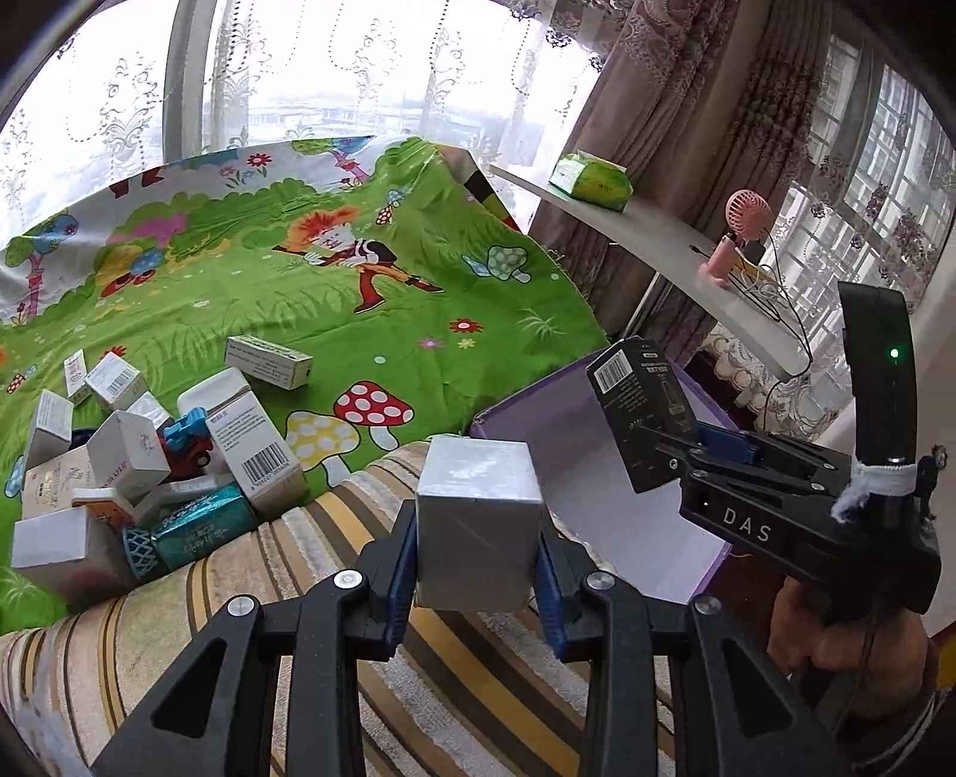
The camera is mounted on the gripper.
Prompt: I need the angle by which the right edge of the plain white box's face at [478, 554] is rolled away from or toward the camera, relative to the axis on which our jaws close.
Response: 2 deg toward.

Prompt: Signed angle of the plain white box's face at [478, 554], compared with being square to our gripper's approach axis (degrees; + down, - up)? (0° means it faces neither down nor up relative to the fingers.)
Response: 3

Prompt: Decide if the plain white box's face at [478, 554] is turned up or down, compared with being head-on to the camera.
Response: Down.

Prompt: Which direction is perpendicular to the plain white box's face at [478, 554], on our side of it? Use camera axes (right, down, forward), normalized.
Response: [-0.01, 0.25, -0.97]

